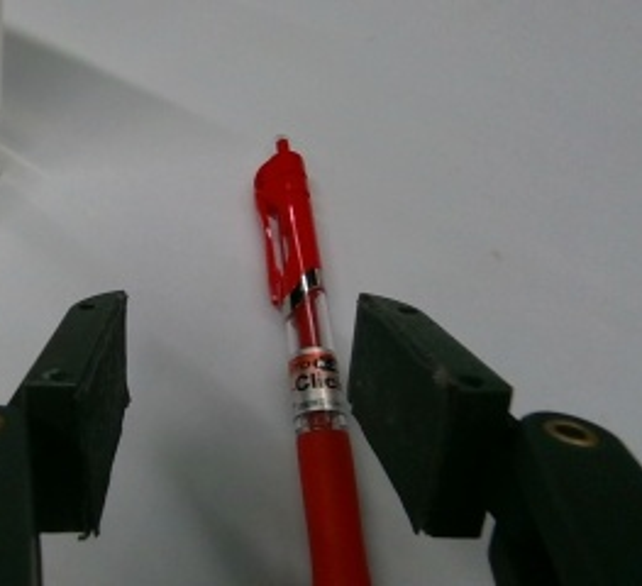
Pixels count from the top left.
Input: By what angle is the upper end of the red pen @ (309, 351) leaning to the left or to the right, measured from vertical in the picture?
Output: 9 degrees to the left
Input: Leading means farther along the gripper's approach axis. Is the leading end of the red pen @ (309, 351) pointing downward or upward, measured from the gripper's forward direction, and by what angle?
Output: 42 degrees upward
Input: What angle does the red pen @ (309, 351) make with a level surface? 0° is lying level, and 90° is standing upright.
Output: 2 degrees
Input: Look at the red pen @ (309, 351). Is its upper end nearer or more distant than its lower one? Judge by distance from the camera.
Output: more distant
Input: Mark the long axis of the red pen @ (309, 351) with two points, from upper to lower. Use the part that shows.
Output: (275, 141) and (345, 585)
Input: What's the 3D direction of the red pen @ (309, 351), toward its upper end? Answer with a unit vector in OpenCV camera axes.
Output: [-0.15, -0.87, 0.47]
